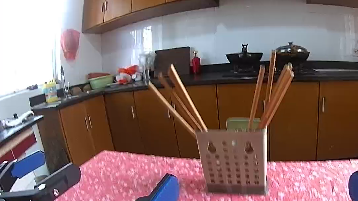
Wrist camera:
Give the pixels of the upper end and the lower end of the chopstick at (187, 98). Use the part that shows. (168, 65) and (206, 131)
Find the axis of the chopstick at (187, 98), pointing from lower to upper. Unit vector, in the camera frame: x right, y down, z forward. (-0.50, -0.81, -0.30)
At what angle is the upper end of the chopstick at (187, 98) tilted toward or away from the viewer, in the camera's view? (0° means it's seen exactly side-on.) toward by 19 degrees
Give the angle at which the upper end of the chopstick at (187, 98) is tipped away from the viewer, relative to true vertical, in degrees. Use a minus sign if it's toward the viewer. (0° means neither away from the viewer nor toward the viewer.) -11
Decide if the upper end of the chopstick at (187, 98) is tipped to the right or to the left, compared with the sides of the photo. left
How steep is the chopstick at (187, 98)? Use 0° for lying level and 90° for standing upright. 64 degrees
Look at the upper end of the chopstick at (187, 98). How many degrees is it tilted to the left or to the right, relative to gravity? left by 24 degrees
